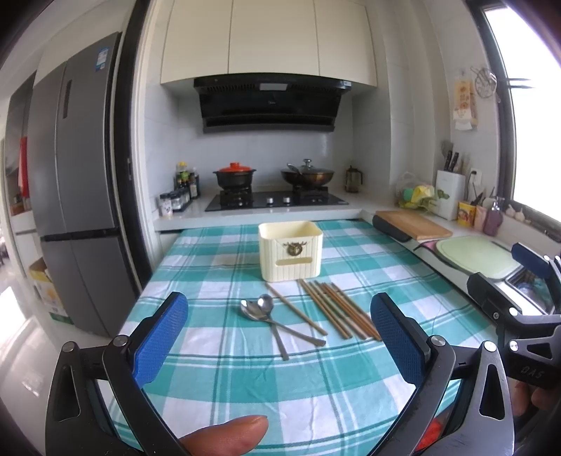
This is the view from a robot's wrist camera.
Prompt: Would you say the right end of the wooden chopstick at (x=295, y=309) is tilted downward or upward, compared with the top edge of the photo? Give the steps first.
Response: Ends: right (x=326, y=335); left (x=264, y=283)
Result: Down

